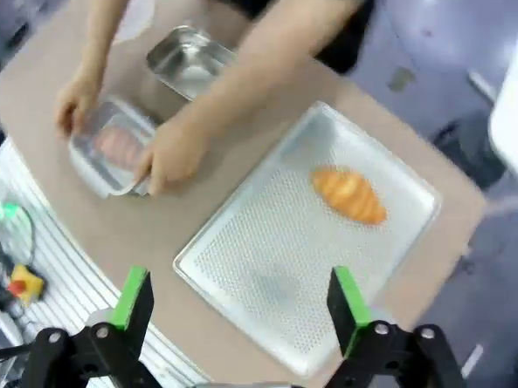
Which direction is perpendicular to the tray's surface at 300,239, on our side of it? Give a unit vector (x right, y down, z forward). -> (-0.05, -0.22, -0.98)
